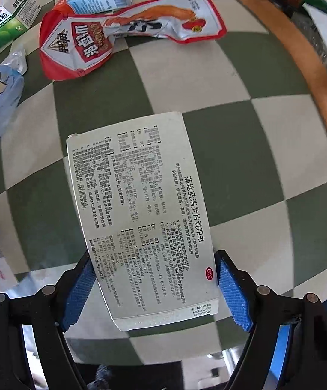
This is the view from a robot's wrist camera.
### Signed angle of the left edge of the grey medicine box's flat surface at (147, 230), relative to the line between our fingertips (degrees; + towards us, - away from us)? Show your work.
Normal (right, down, forward): [0.06, -0.03, -1.00]
Line between the fingertips: [1.00, 0.00, 0.05]
Result: 1

